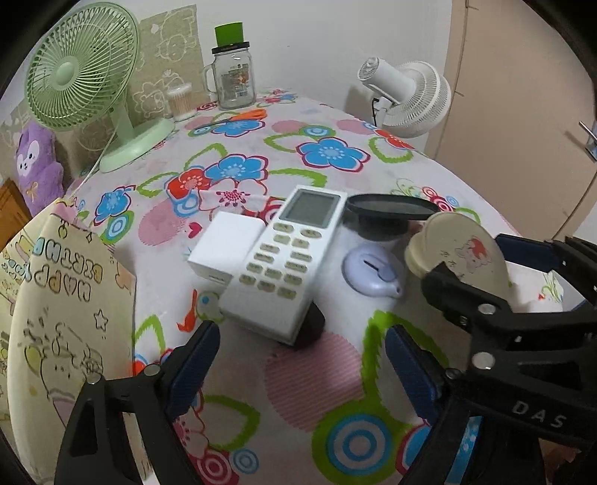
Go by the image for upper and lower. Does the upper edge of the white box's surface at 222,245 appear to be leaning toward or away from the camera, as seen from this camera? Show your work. Normal (right, down, forward): (-0.01, -0.60, -0.80)
Result: away
